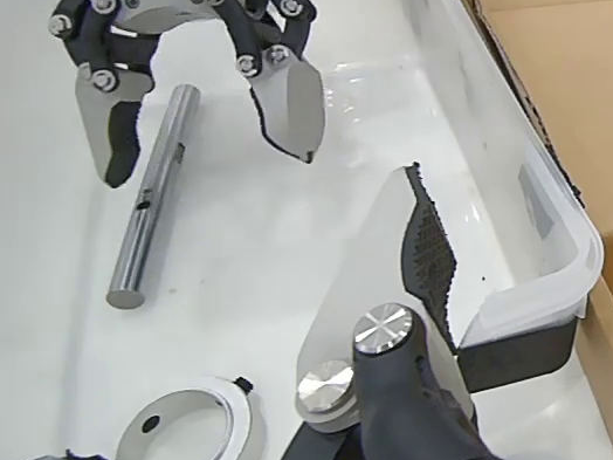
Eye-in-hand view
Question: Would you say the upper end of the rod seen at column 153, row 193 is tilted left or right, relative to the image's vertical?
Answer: Right

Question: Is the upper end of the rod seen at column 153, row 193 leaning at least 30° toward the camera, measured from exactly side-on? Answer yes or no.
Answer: No

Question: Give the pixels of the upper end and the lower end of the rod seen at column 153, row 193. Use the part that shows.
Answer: column 191, row 86 and column 118, row 309

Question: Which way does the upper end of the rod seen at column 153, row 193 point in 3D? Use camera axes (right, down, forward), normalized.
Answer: x=0.01, y=-0.70, z=0.71

